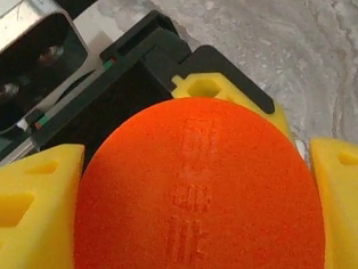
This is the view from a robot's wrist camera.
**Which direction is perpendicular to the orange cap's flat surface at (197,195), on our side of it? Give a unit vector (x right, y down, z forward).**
(-0.10, -0.29, -0.95)

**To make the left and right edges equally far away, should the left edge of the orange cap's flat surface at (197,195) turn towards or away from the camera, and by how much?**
turn it towards the camera by 4°

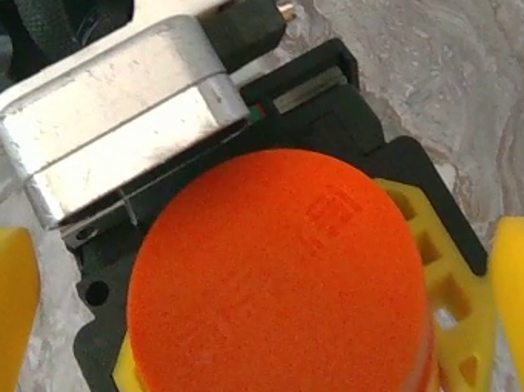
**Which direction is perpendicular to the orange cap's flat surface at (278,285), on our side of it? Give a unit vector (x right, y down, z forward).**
(-0.16, -0.45, -0.88)

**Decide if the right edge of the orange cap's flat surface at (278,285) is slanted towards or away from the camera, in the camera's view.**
towards

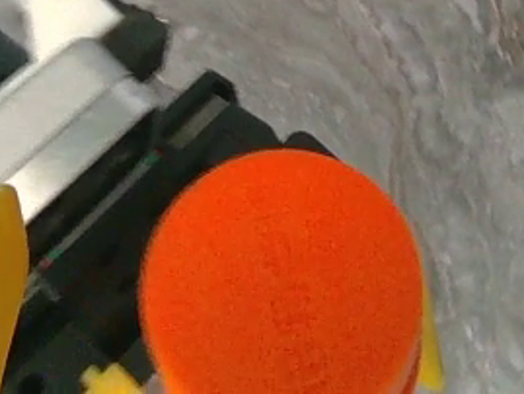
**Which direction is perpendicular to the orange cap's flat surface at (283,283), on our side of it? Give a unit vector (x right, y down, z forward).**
(-0.06, -0.43, -0.90)

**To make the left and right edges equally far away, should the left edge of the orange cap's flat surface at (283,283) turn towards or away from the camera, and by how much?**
turn it towards the camera by 2°

